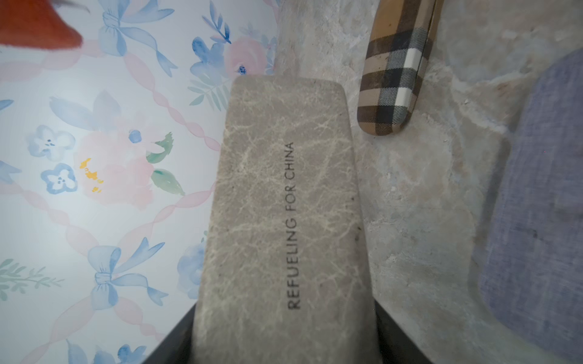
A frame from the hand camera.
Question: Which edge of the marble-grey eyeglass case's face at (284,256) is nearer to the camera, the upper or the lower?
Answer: lower

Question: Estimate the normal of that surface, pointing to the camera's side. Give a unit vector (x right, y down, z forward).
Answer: x=0.01, y=-0.50, z=-0.87

